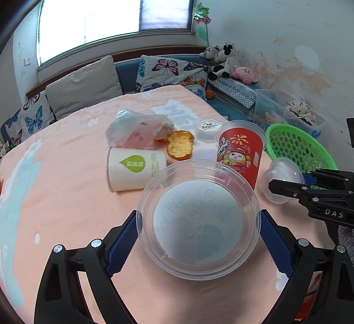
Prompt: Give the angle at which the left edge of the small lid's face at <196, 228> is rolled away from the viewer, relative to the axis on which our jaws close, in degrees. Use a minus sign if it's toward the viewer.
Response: 0

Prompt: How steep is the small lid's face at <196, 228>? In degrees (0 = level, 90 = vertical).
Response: 23 deg

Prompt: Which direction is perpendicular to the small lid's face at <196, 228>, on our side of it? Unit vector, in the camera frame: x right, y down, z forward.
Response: x=-0.12, y=-0.37, z=-0.92

